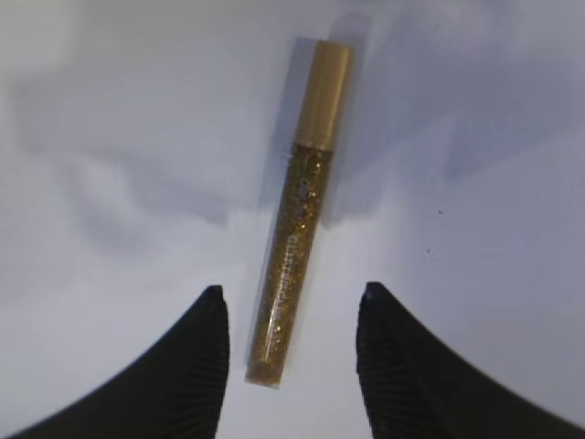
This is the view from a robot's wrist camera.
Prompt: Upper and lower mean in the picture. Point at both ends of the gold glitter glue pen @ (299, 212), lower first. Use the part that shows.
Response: (261, 384) and (337, 43)

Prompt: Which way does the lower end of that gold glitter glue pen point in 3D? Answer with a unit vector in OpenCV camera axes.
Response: x=-0.20, y=0.91, z=0.35

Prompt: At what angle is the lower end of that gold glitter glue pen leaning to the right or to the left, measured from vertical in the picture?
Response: 13° to the left

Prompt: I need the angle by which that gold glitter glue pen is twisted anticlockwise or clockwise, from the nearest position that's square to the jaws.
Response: 11° clockwise

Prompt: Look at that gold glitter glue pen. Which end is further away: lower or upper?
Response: the lower end

